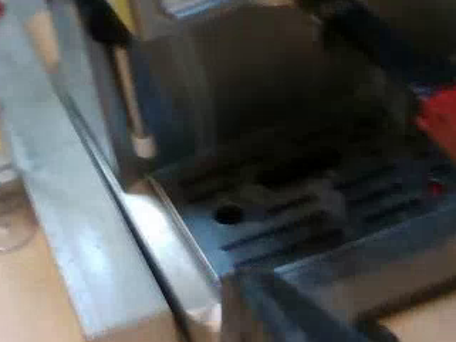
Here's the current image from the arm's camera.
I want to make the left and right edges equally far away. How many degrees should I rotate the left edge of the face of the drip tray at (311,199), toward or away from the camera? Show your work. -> Normal (right, down, forward): (-0.10, -0.74, -0.67)
Result: Turn it 3 degrees toward the camera
